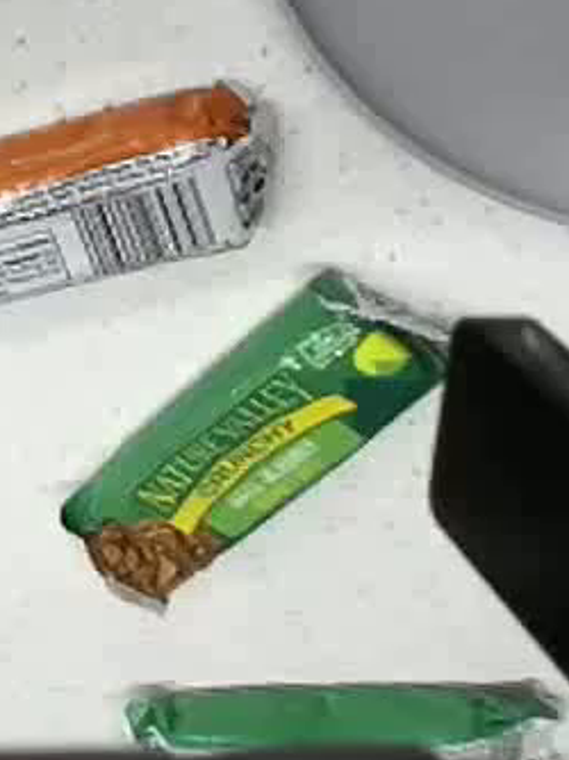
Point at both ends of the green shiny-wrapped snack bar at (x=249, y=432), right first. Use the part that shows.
(x=412, y=291) and (x=93, y=567)

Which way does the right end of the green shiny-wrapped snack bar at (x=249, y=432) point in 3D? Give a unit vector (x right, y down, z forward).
(0.67, -0.62, -0.41)

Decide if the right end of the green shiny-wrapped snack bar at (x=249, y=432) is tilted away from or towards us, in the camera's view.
towards us

